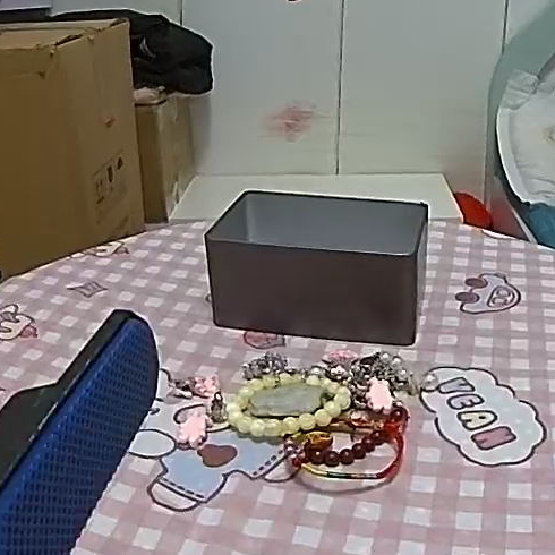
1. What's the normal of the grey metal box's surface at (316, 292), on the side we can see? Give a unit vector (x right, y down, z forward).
(-0.27, 0.44, -0.86)
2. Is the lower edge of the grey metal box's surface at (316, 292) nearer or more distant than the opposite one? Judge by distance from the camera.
More distant
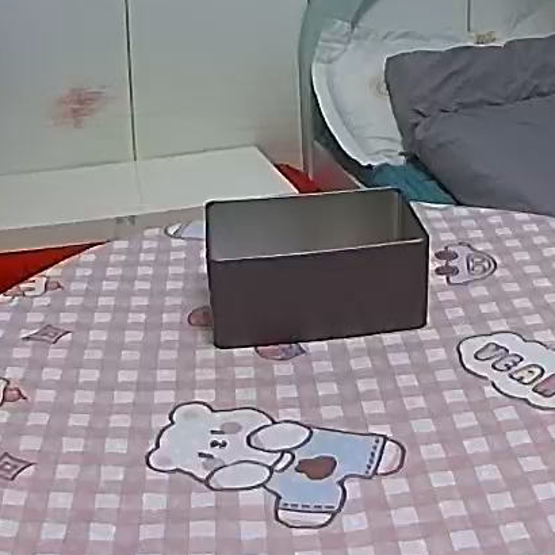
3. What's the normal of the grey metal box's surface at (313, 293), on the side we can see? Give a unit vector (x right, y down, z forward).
(0.09, 0.47, -0.88)
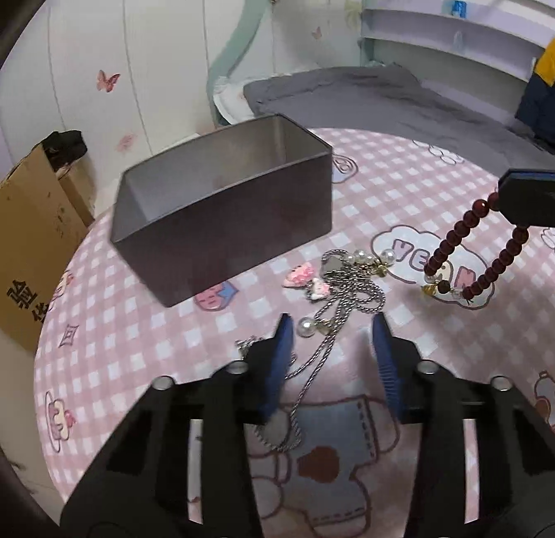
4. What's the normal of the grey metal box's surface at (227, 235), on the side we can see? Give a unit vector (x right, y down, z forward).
(0.41, 0.69, -0.60)
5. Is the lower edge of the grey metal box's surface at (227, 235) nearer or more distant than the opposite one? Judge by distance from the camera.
More distant
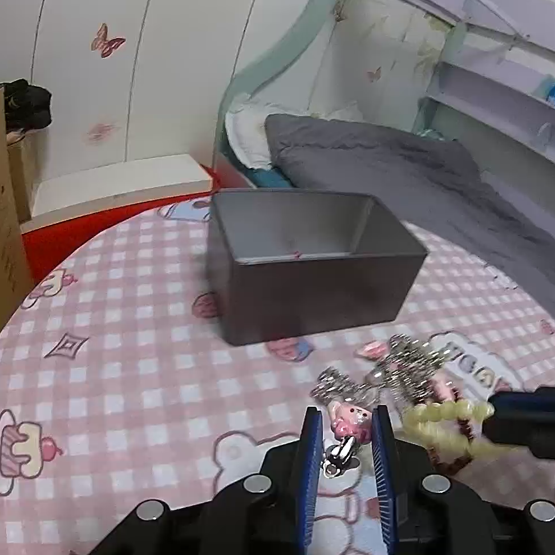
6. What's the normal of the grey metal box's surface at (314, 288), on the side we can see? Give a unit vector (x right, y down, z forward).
(0.30, 0.63, -0.72)
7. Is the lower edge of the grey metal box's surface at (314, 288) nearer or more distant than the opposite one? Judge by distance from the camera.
More distant
